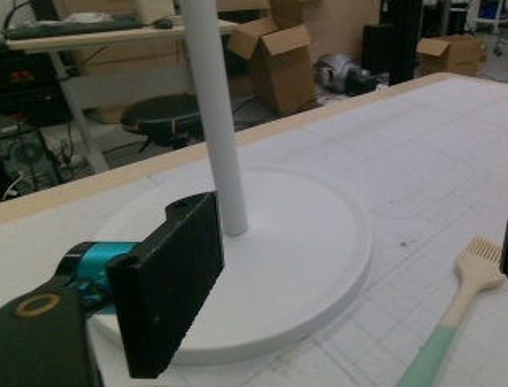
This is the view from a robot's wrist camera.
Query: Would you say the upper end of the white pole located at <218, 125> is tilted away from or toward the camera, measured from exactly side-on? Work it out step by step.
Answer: Ends: upper <197, 0>; lower <236, 235>
Axis, lower to upper (right, down, forward): x=-0.11, y=-0.86, z=-0.49
Result: toward
